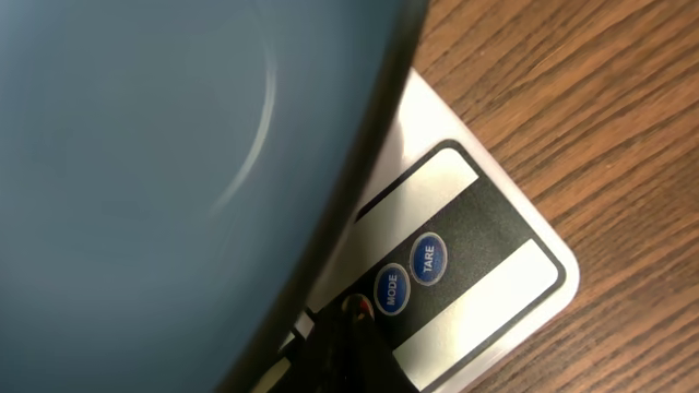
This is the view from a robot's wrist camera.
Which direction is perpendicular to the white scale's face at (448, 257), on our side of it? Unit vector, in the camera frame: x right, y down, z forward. (-0.06, 0.02, -1.00)
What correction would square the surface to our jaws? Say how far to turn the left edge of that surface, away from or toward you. Turn it 3° toward me.
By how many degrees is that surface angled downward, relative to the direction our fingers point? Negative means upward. -25
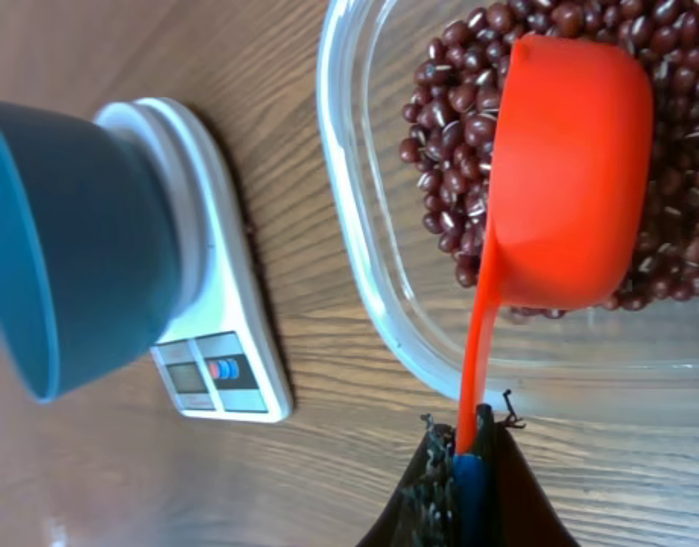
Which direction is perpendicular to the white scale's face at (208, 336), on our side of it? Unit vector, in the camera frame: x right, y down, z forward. (-0.74, 0.29, -0.61)
